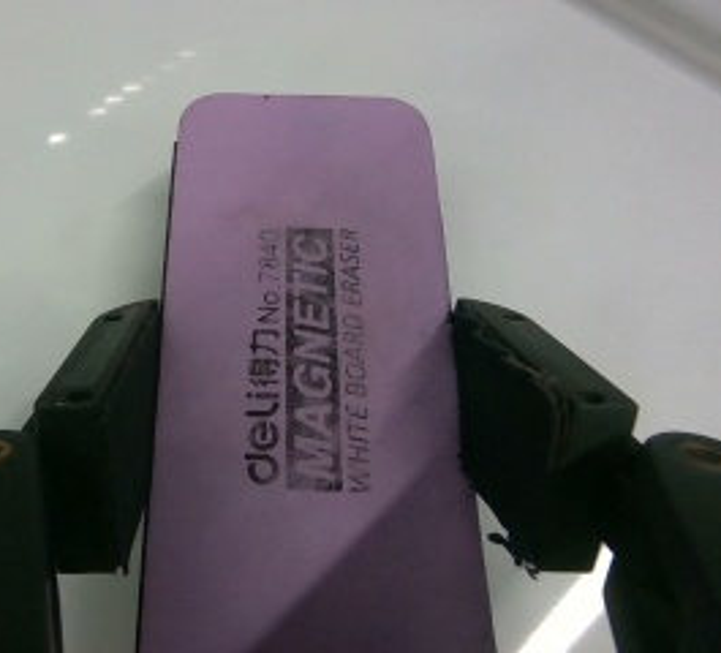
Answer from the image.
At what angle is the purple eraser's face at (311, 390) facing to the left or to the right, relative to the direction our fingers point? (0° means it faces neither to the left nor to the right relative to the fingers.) 0°
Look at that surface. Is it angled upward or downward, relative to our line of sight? up
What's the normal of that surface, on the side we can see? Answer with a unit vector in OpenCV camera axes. [0.18, -0.38, -0.91]
